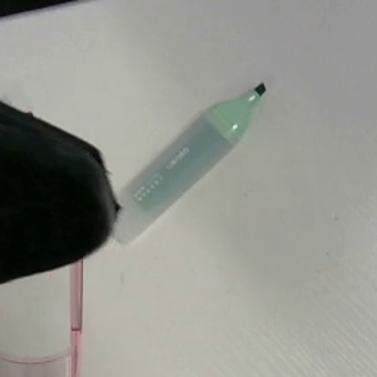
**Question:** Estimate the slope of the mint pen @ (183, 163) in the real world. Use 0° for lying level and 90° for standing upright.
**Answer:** 4 deg

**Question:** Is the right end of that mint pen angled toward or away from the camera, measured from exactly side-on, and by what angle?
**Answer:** toward the camera by 2 deg

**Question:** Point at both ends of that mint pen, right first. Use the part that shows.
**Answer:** (265, 86) and (108, 232)

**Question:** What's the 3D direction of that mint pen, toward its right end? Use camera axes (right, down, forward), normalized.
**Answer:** (0.74, -0.67, -0.06)

